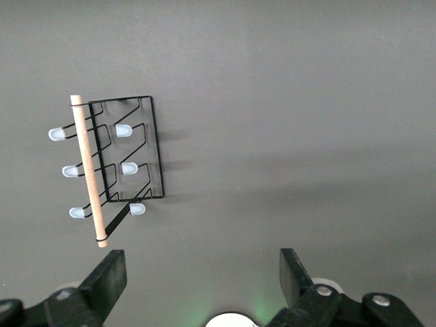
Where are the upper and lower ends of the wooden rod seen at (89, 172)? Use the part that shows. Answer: (74, 95) and (103, 247)
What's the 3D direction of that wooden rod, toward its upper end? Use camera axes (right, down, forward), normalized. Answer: x=-0.05, y=-0.96, z=-0.26
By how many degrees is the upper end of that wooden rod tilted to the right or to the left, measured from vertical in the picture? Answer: 11° left
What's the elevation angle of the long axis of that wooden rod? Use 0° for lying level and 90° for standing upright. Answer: 1°
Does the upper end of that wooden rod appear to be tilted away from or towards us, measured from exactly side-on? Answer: towards
